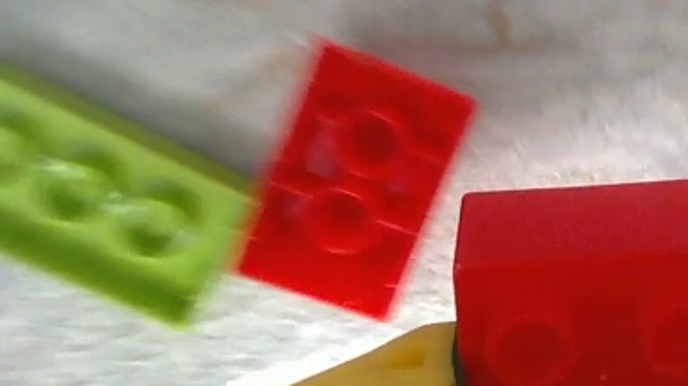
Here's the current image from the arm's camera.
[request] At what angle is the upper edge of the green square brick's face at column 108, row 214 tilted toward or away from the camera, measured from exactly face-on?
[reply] 17 deg toward
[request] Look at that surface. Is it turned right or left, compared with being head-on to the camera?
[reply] left
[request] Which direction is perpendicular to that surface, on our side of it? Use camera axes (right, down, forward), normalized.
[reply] (-0.19, 0.25, -0.95)
